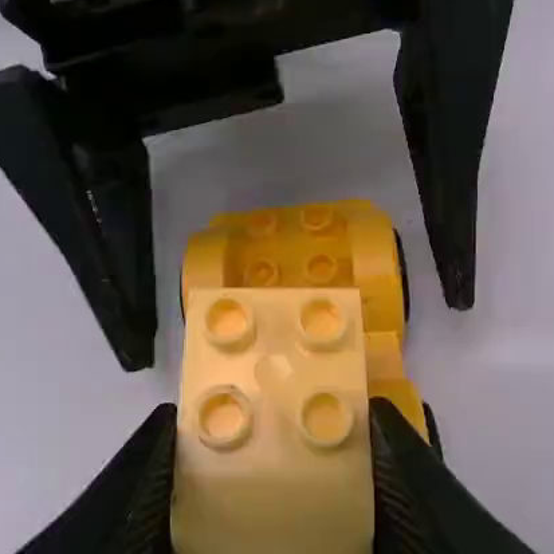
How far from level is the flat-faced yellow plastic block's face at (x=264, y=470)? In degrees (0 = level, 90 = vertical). 12°
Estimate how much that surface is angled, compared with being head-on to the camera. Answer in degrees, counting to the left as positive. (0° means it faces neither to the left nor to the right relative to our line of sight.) 1
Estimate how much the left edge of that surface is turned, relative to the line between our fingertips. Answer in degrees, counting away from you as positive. -1
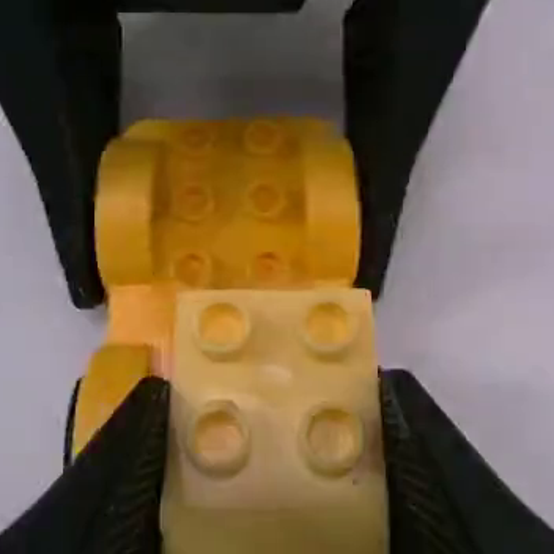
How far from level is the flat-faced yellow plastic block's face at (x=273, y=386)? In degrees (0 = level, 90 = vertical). 6°
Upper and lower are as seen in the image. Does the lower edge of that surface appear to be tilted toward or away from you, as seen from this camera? toward me
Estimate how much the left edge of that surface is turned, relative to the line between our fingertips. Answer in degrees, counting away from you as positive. -2
